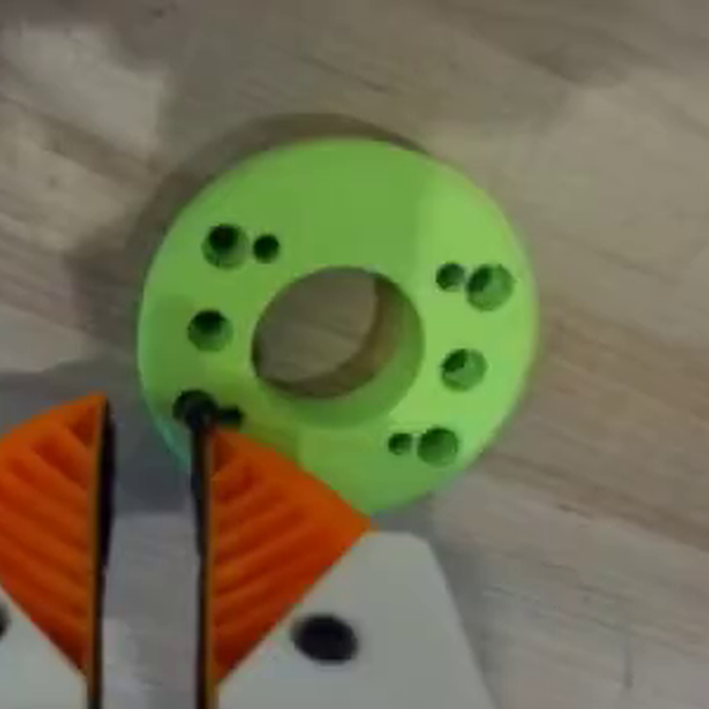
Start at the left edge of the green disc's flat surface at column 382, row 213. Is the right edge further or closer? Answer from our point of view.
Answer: further
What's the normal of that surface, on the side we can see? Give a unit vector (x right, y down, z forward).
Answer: (0.19, 0.26, -0.95)
